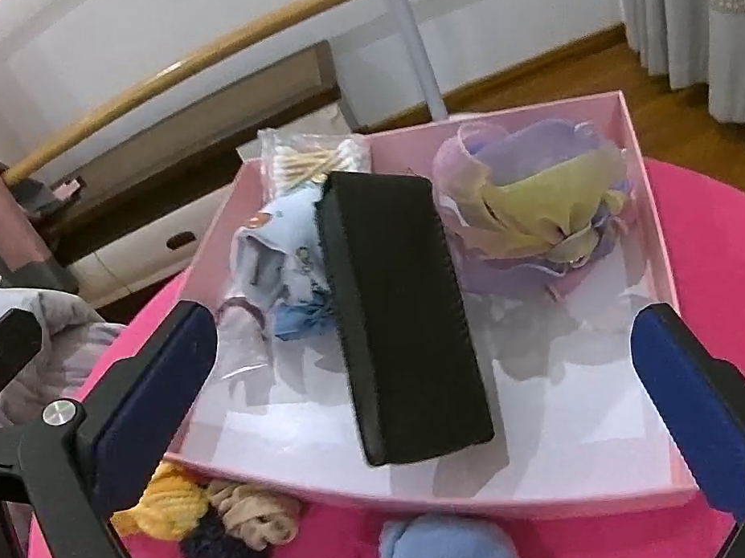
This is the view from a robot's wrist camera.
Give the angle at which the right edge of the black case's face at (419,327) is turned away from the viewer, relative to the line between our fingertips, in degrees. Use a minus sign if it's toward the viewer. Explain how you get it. Normal (right, down, forward): (0.33, -0.41, -0.85)
Line between the fingertips: (1.00, 0.01, -0.10)
Result: 24
